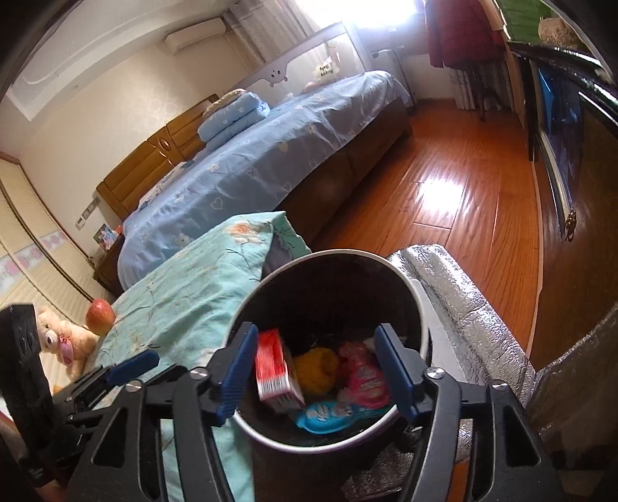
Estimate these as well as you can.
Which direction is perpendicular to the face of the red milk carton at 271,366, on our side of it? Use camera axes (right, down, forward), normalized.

(-0.22, -0.83, -0.51)

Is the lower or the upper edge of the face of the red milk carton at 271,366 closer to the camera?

the lower edge

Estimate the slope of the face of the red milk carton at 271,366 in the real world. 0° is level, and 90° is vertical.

17 degrees

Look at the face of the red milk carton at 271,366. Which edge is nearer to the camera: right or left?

the right edge

